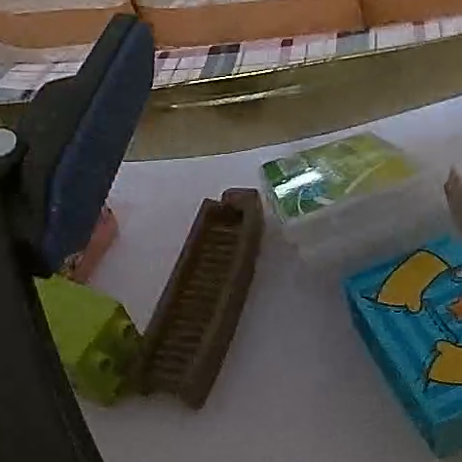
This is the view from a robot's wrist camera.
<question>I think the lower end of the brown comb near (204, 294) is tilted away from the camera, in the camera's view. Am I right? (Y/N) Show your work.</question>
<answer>Ends: lower (167, 401); upper (241, 185)
Axis, upper to lower (right, down, forward): (-0.24, 0.75, -0.62)
Result: N</answer>
